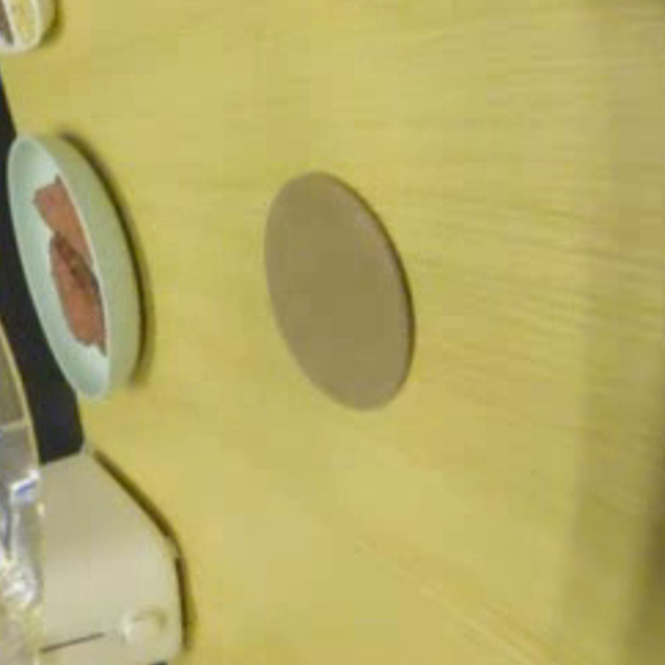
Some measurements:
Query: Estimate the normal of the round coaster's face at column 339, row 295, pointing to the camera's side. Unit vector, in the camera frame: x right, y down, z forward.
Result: [-0.86, 0.16, -0.48]
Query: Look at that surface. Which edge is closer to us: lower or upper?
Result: upper
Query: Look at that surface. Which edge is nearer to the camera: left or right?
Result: right
